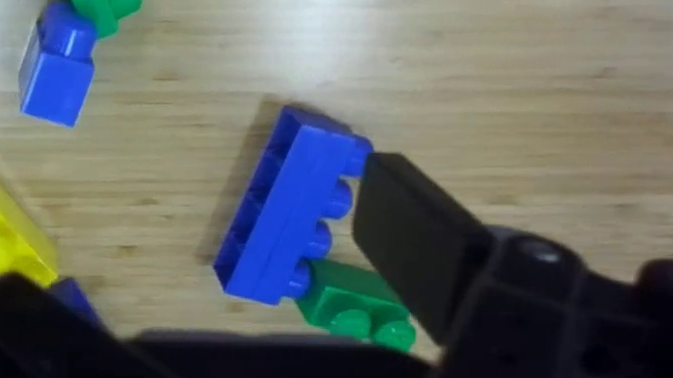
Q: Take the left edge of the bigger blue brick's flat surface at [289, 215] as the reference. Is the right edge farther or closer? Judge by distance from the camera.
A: farther
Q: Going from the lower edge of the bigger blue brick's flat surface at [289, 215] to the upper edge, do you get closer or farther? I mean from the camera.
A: closer
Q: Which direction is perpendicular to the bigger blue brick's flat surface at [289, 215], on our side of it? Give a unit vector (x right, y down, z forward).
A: (0.27, 0.43, -0.86)
